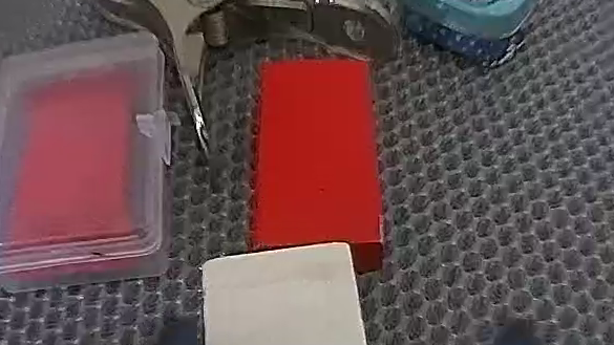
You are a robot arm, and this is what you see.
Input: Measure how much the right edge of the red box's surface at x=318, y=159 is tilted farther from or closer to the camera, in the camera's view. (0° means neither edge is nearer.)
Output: 0°
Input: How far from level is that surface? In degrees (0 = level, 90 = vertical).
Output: 3°
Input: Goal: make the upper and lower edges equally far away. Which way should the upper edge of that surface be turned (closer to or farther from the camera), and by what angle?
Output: turn it closer to the camera by 37°
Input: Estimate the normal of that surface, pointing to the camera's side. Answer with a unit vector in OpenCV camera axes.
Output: [-0.02, -0.59, -0.81]
